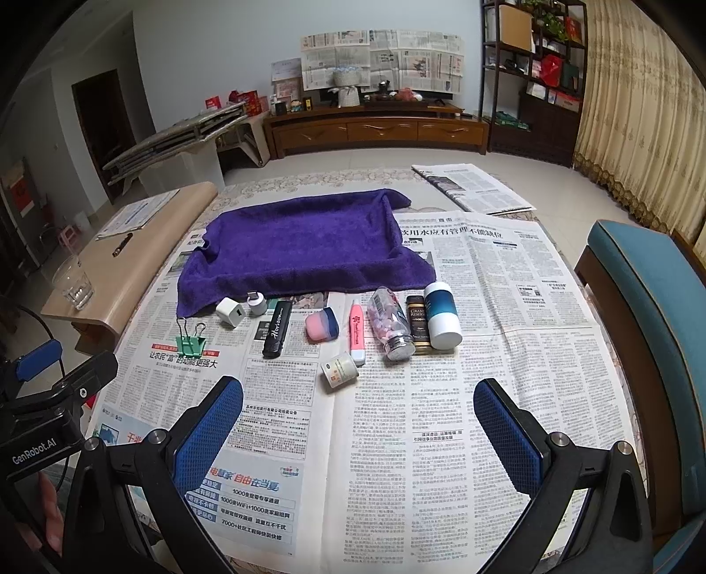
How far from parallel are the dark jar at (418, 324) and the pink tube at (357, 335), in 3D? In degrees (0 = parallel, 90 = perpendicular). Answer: 2 degrees
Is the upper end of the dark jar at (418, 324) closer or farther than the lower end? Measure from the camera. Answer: farther
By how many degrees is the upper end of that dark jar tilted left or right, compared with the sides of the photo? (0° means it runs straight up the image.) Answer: 10 degrees left
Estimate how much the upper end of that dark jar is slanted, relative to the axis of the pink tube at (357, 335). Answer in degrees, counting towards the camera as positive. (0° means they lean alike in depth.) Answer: -1
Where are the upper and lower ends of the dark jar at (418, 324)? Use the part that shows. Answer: (413, 294) and (423, 354)
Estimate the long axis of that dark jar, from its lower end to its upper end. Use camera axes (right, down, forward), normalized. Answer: x=0.01, y=-0.71, z=0.70
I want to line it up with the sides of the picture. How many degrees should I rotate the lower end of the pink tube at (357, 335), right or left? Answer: turn it 2 degrees left
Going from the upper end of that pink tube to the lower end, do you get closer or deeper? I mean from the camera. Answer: closer
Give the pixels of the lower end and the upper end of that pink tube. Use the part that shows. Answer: (358, 367) and (356, 303)
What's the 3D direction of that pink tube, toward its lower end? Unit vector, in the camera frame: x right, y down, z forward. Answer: x=0.01, y=0.72, z=-0.69
